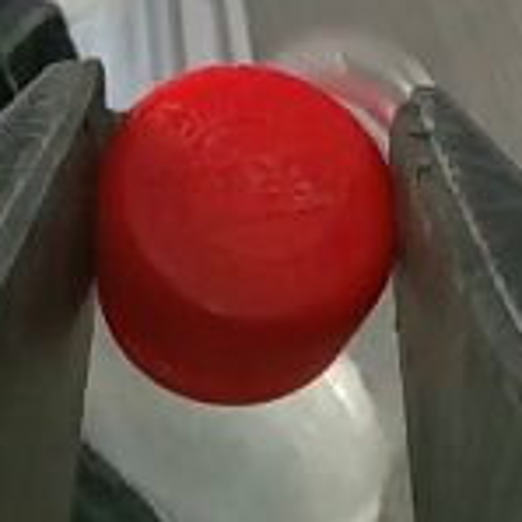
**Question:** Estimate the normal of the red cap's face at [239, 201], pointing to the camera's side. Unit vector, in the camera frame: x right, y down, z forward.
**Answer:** [0.10, -0.31, -0.95]

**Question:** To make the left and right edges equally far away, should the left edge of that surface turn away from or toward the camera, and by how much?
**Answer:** Turn it away from the camera by 5°.

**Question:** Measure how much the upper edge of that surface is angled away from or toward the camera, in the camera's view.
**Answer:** Away by 20°.

